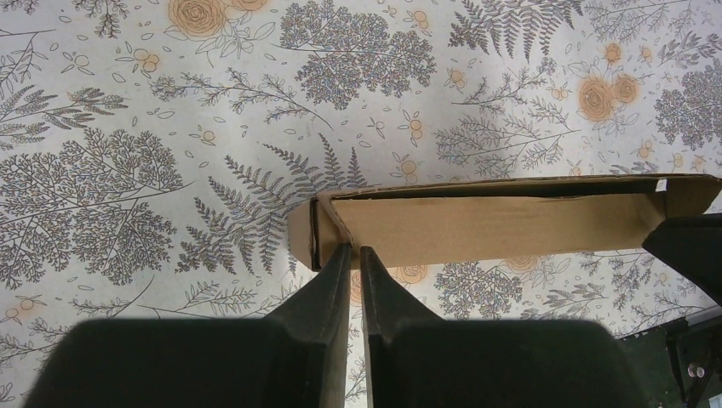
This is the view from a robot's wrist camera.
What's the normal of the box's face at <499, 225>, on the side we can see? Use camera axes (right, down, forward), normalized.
x=0.26, y=0.08, z=-0.96
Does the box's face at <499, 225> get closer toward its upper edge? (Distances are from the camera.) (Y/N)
Y
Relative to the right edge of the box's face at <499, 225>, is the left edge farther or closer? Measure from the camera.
closer
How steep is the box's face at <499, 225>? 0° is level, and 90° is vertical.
8 deg
